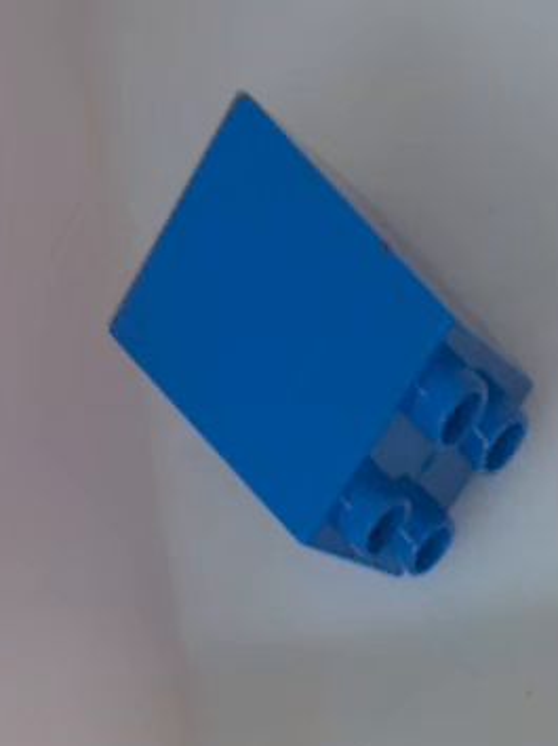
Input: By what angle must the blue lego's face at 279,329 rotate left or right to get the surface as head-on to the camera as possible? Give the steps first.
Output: Normal (right, down, forward): x=-0.45, y=-0.24, z=-0.86
Result: Turn it 27° right
